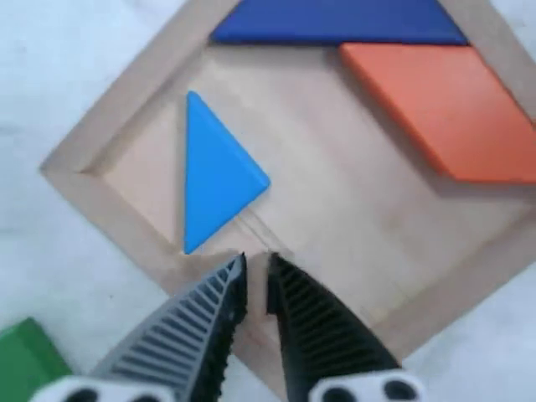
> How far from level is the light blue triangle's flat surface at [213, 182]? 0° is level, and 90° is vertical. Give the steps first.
Normal (right, down, forward): x=-0.10, y=0.23, z=-0.97
Up: x=-0.05, y=0.23, z=-0.97
Result: 3 degrees
